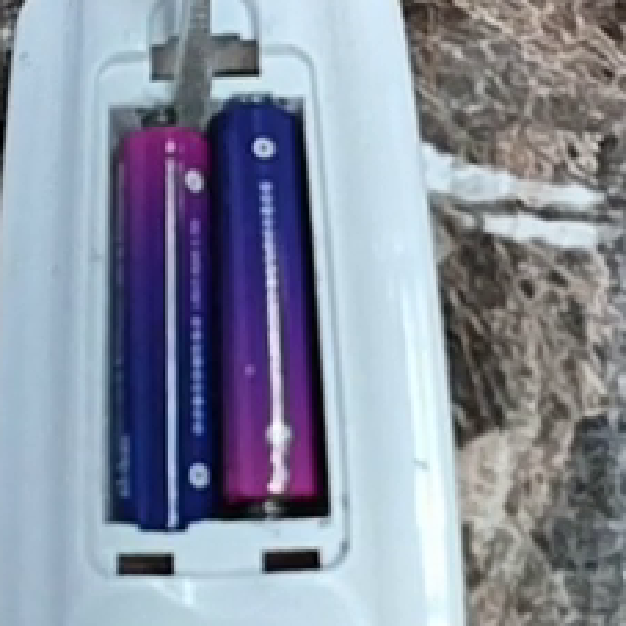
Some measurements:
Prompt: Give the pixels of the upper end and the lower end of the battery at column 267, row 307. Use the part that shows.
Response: column 256, row 99 and column 276, row 515

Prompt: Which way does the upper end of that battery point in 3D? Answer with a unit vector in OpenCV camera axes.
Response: [-0.06, -0.95, 0.32]

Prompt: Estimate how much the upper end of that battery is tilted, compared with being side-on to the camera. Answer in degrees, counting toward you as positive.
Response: -20

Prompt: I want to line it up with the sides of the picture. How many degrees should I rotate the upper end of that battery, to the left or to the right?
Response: turn it 3° right

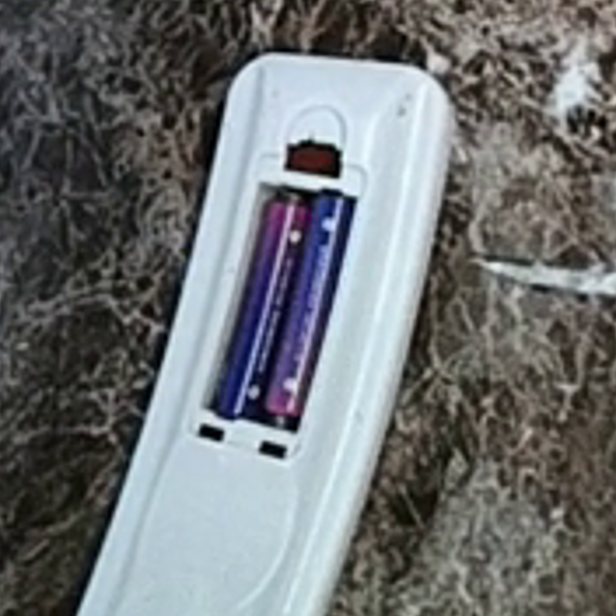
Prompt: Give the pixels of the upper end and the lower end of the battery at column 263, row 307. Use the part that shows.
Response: column 289, row 192 and column 232, row 420

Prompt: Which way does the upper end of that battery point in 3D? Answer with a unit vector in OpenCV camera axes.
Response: [0.22, -0.98, 0.05]

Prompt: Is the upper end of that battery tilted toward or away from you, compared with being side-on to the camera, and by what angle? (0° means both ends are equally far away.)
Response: 2° away

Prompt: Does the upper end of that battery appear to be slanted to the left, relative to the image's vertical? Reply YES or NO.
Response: NO

